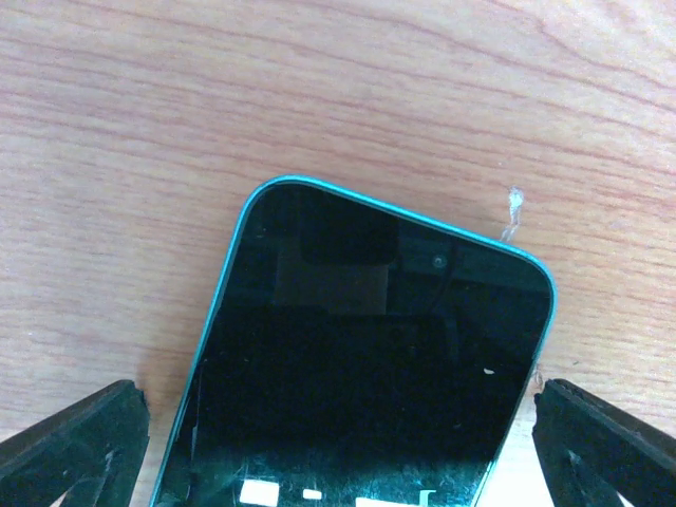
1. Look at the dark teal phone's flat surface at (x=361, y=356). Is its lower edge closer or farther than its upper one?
Farther
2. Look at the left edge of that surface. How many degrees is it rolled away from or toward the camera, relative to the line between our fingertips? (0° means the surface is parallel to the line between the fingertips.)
3° toward
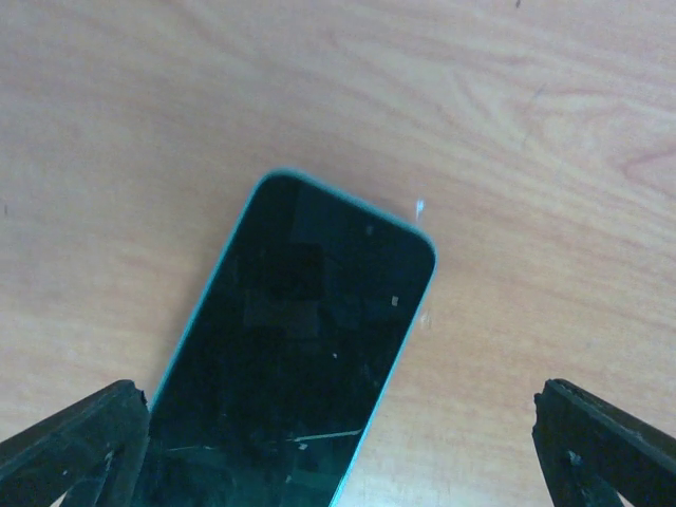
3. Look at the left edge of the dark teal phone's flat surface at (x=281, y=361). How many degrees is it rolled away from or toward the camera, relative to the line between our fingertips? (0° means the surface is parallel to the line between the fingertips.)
10° toward
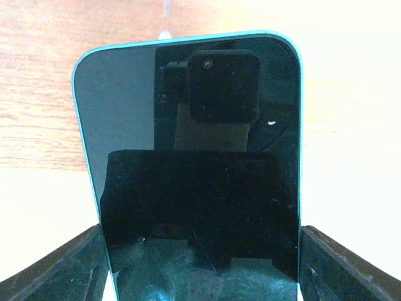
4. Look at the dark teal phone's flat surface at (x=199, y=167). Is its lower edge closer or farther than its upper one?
Farther
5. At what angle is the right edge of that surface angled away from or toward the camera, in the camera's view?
3° toward
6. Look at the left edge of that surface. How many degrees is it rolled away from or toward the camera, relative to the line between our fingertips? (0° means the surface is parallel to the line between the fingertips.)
2° away
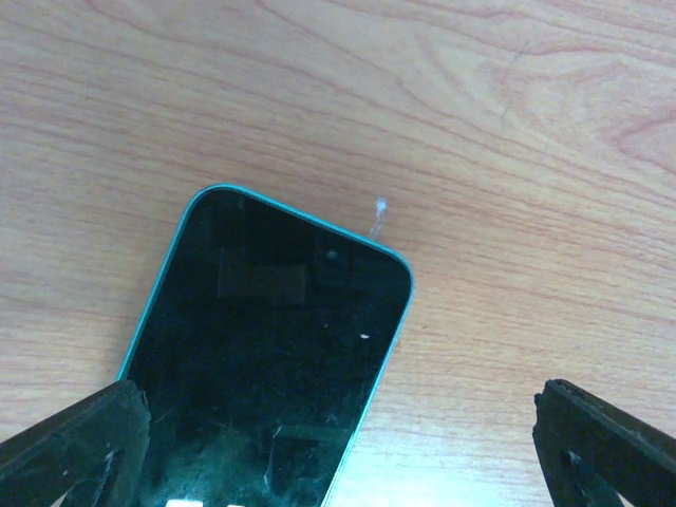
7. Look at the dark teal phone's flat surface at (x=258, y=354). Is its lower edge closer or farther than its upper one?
Farther
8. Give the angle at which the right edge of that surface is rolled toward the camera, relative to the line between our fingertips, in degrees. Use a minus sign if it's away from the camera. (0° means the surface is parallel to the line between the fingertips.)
-12
